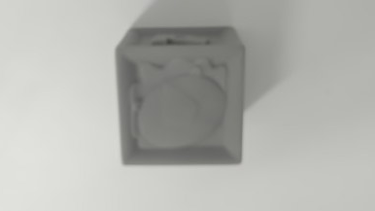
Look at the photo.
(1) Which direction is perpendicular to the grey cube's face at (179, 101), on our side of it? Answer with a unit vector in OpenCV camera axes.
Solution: (0.02, 0.28, -0.96)
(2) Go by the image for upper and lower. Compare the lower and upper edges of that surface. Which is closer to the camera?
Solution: upper
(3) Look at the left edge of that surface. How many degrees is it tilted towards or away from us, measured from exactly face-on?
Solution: 0°
